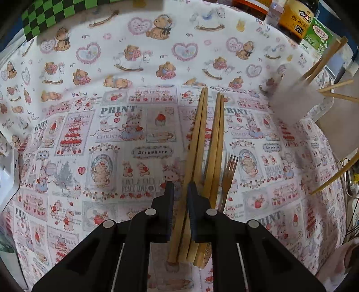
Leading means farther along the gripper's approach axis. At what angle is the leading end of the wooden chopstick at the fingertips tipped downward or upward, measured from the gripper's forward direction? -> 45 deg upward.
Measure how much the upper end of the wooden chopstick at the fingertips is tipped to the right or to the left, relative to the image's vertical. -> 11 deg to the right.
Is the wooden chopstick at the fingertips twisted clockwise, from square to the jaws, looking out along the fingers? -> Yes.
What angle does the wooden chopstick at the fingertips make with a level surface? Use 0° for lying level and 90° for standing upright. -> 1 deg.
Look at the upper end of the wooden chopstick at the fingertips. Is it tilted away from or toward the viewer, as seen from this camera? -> Away from the viewer.
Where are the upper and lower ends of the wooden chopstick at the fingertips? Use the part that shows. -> <202, 87> and <169, 262>
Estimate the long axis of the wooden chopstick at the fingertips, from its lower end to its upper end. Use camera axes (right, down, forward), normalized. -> (0.20, -0.83, 0.52)
